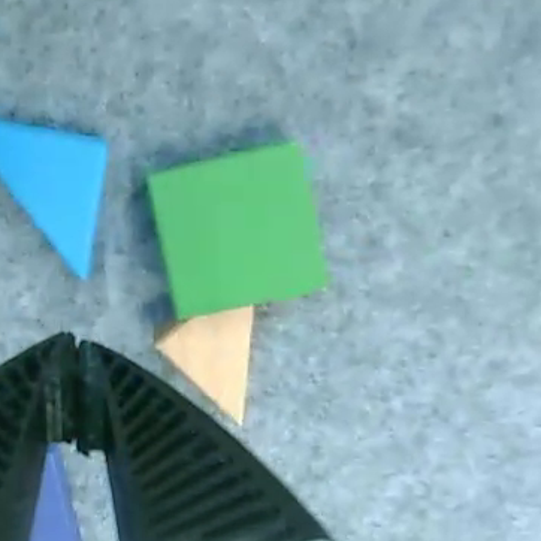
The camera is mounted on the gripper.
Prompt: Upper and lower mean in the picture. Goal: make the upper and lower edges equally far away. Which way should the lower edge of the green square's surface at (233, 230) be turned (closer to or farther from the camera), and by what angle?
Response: turn it 4° closer to the camera

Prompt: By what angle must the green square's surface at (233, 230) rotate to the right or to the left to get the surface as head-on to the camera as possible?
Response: turn it 2° left

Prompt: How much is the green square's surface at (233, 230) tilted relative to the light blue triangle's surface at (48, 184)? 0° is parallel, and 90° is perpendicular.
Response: 15°

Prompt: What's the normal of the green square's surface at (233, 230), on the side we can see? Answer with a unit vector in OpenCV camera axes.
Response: x=0.09, y=0.13, z=-0.99

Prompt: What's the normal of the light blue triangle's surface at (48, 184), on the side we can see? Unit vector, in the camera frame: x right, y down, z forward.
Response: x=0.15, y=0.38, z=-0.91

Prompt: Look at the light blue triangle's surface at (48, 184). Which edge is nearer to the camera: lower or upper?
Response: upper

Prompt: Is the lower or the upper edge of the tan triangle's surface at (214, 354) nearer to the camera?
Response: upper

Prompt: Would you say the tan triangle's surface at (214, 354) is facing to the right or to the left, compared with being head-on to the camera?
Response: right

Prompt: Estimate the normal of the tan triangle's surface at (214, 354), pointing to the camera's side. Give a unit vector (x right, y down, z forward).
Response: x=0.23, y=0.37, z=-0.90

